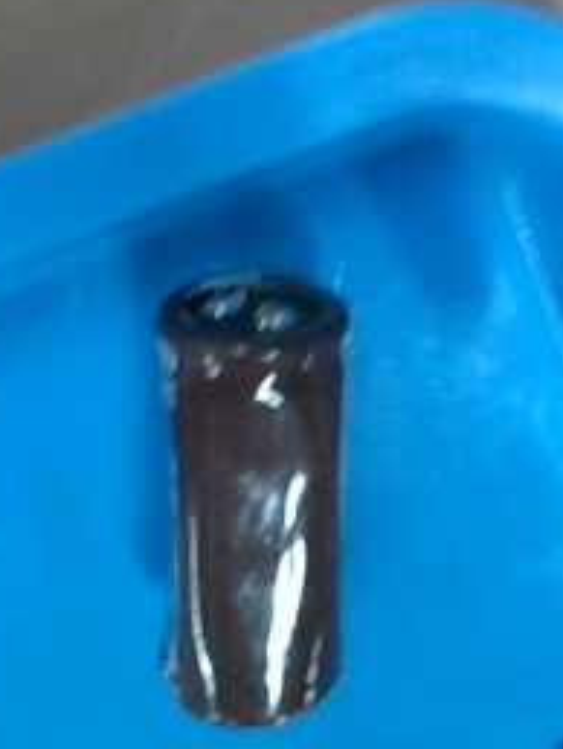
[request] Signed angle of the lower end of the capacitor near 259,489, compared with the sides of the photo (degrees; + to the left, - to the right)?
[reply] -2
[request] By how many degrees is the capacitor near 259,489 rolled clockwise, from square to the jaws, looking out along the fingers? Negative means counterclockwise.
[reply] 0
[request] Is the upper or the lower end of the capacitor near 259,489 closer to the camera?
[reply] Upper.
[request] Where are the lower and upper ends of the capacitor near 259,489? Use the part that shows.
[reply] 266,726 and 252,278
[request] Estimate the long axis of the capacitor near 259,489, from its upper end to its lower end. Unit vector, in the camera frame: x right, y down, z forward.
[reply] [0.03, 0.91, 0.42]
